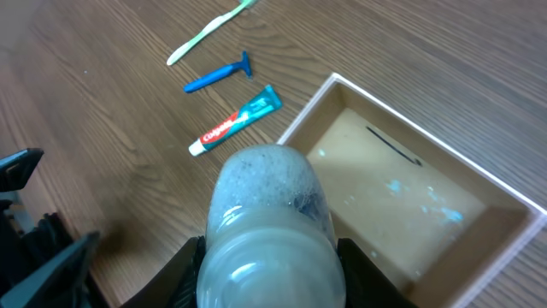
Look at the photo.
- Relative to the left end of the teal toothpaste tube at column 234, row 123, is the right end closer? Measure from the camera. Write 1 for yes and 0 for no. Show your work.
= Ends: right column 277, row 95; left column 190, row 153
Axis, left to right (right, down, forward): (0.84, -0.53, -0.14)
Result: 1
